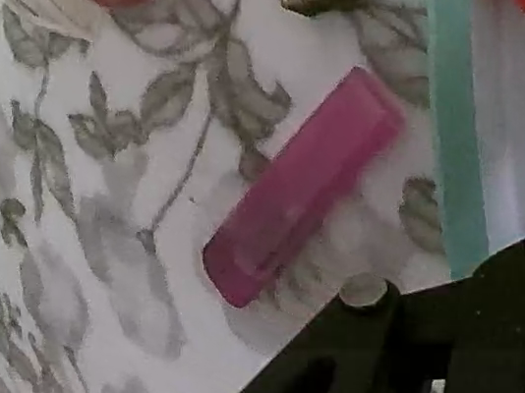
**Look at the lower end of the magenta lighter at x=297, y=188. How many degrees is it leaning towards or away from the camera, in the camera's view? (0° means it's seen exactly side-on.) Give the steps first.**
Ends: lower x=217, y=291; upper x=384, y=87
Axis, upper to lower (right, down, forward): [-0.57, 0.65, 0.50]
Result: away from the camera by 29 degrees

